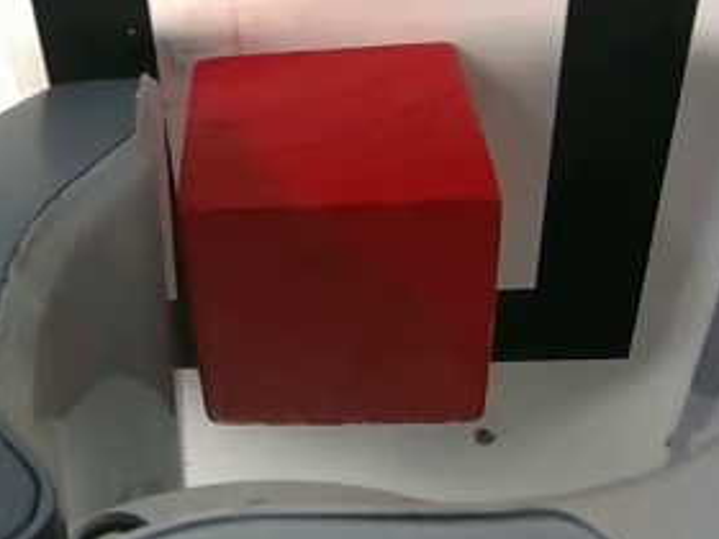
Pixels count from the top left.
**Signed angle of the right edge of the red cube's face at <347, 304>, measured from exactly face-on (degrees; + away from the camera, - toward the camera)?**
5

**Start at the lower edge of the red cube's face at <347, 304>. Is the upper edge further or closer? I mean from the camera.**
closer

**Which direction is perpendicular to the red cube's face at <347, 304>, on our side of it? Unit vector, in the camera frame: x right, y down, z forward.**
x=0.08, y=0.51, z=-0.85

